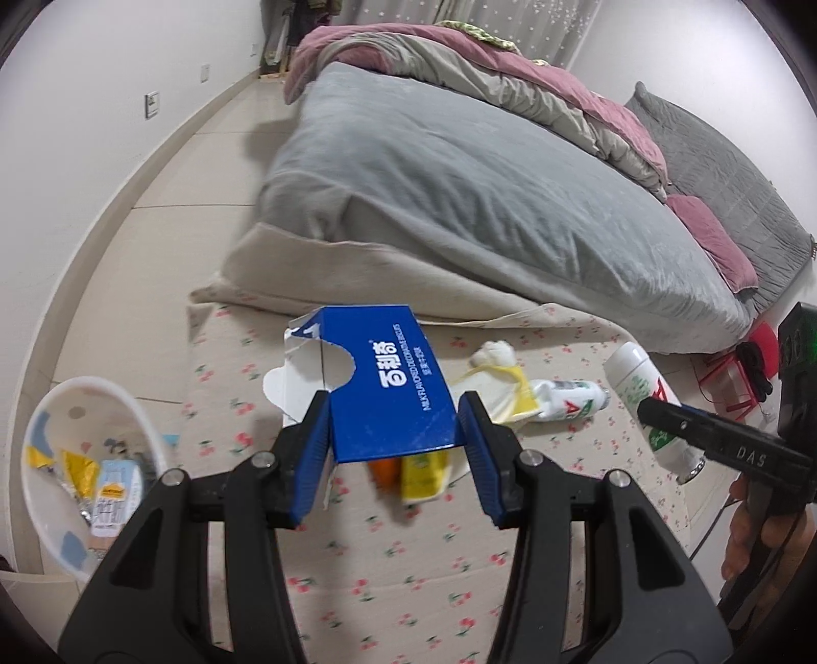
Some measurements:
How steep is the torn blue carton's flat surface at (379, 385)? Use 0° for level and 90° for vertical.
15 degrees
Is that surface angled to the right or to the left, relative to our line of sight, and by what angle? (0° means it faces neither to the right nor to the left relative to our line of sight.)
7 degrees right
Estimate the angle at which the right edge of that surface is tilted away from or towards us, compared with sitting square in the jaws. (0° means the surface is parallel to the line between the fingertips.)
7 degrees away
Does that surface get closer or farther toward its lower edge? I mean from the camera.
Closer
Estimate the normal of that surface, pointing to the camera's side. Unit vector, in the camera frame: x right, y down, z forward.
x=0.16, y=-0.71, z=-0.69
